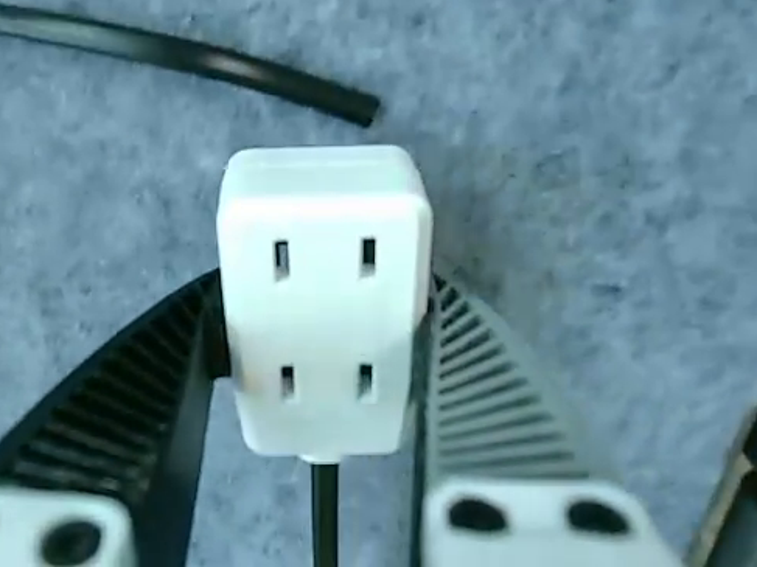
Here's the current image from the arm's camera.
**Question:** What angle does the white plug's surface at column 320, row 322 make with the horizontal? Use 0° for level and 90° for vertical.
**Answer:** 6°

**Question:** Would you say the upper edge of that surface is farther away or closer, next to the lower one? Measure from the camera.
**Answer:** closer

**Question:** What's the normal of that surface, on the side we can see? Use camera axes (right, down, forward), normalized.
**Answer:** (0.05, 0.59, -0.81)

